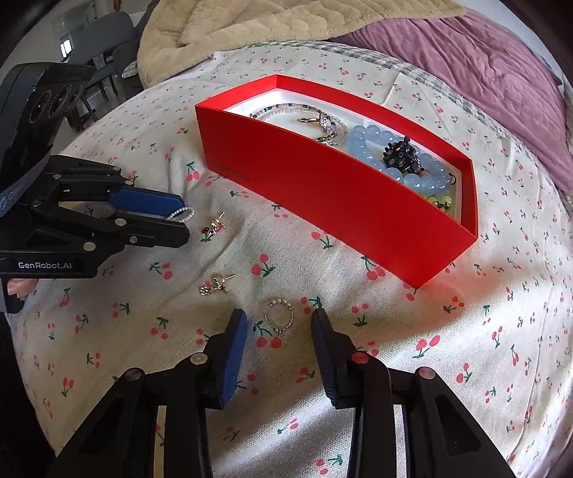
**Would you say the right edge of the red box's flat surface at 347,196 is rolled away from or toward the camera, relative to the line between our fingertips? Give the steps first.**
Normal (right, down, forward): [-0.56, 0.64, -0.52]
Line between the fingertips: [1.00, 0.00, 0.03]
Result: Toward the camera

